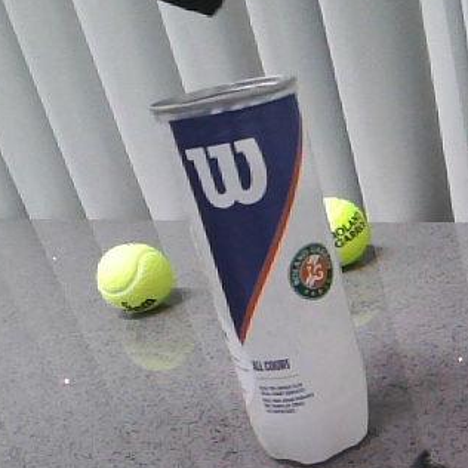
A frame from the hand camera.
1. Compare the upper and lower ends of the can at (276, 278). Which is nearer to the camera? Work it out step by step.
Ends: upper (227, 83); lower (321, 461)
Axis, lower to upper (right, down, forward): (-0.23, -0.90, -0.37)
Result: upper
